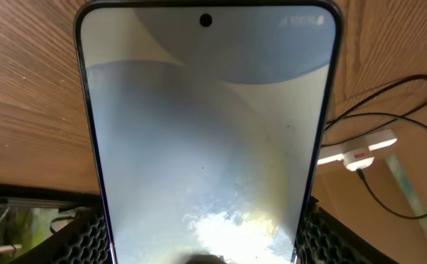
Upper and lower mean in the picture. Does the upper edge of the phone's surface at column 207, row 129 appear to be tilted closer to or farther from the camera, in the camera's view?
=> Closer.
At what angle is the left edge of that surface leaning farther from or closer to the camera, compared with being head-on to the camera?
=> Closer by 2 deg.
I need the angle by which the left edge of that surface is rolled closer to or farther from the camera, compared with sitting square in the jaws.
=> Farther by 1 deg.
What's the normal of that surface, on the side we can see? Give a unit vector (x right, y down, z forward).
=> [0.06, 0.39, -0.92]
